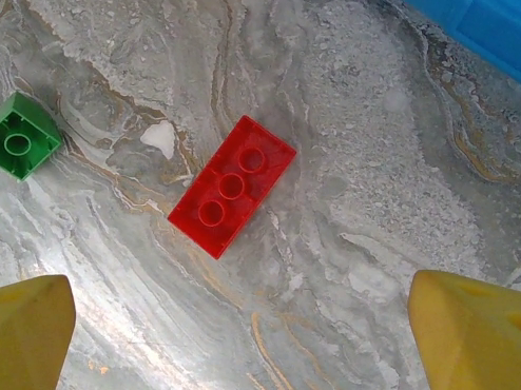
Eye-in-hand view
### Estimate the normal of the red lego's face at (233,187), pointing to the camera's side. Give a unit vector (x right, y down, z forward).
(-0.06, 0.02, -1.00)

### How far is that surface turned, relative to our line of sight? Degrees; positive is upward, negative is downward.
0

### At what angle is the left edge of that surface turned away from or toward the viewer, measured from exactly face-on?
7 degrees away

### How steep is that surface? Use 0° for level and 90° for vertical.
2 degrees

